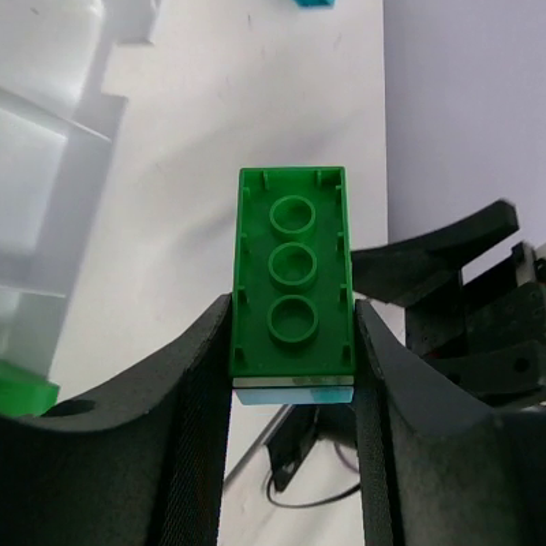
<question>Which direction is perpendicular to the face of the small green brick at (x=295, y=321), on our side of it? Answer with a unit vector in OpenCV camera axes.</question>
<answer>(-0.05, -0.57, -0.82)</answer>
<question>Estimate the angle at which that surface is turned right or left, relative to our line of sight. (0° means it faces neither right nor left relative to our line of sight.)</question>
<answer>1 degree left</answer>
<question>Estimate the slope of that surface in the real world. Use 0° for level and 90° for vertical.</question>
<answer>75 degrees</answer>
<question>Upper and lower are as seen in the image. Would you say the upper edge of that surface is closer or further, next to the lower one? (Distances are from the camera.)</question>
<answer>further</answer>
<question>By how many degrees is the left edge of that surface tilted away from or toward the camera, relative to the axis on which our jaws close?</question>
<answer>1 degree toward</answer>
